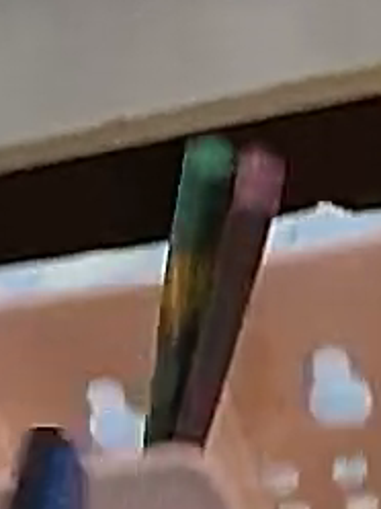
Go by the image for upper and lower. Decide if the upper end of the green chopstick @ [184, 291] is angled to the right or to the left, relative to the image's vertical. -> To the right.
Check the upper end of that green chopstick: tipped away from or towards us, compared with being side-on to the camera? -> Towards us.
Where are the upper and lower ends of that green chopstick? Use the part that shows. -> [214, 135] and [155, 446]
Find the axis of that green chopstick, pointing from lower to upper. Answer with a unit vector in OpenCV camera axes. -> [0.13, -0.67, -0.73]
